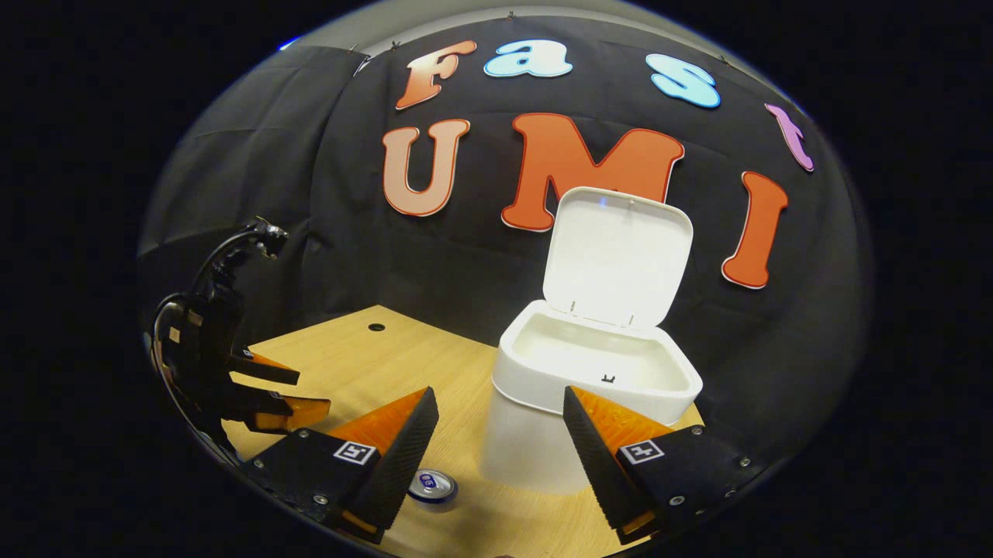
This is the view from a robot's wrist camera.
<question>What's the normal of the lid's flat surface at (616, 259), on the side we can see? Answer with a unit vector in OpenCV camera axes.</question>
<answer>x=-0.42, y=0.20, z=-0.88</answer>
